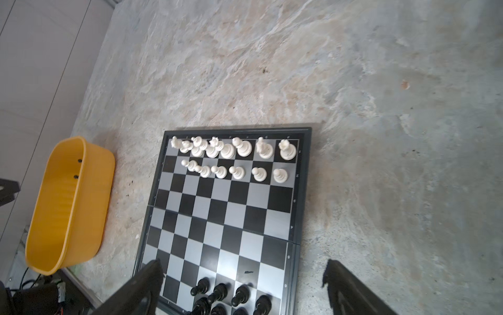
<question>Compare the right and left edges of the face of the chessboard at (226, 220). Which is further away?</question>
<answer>Left</answer>
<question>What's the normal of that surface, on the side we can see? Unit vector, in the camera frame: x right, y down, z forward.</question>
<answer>(-0.38, -0.26, -0.89)</answer>
